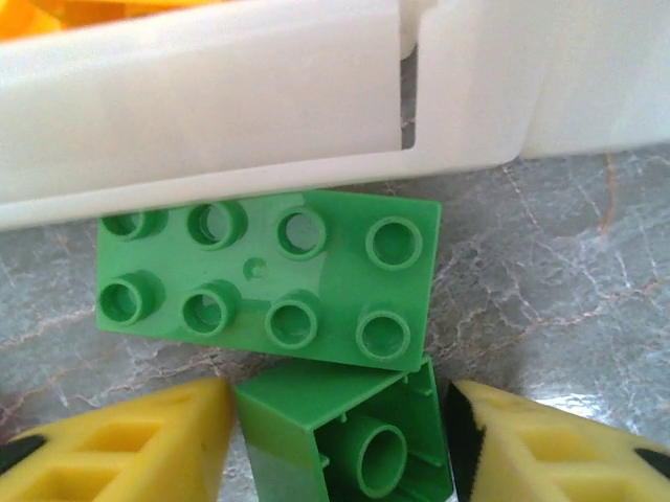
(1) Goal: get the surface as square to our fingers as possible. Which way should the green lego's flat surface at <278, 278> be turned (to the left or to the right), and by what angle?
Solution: turn it to the right by 6°
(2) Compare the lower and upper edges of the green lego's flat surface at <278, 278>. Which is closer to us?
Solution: the upper edge
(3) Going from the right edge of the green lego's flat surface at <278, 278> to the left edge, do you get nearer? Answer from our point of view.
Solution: no
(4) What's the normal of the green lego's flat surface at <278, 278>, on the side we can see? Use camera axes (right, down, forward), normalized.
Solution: (-0.10, 0.11, -0.99)
